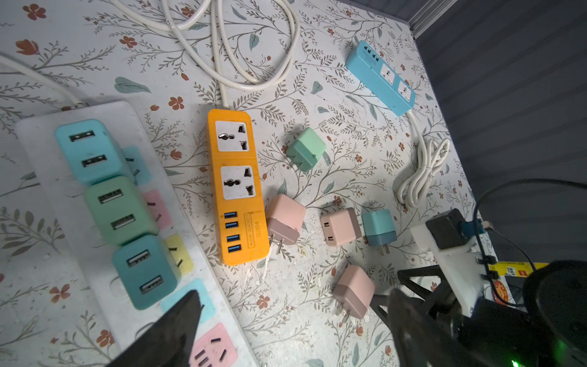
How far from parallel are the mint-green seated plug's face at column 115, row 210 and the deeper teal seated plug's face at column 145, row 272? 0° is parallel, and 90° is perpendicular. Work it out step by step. Normal (right, down, forward): (0.42, -0.26, -0.87)
Other normal: (0.43, -0.24, -0.87)
Result: 1 deg
